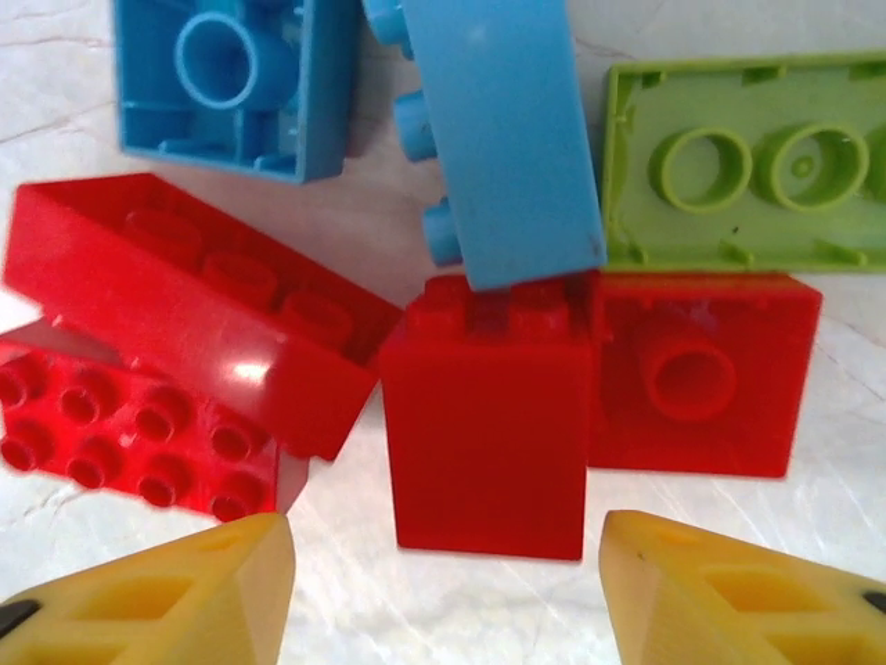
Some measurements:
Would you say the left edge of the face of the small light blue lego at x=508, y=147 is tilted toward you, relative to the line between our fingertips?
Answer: Nope.
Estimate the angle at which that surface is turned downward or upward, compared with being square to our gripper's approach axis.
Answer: Up by 7°.
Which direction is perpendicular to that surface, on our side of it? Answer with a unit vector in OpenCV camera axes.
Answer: [-0.16, 0.33, -0.93]
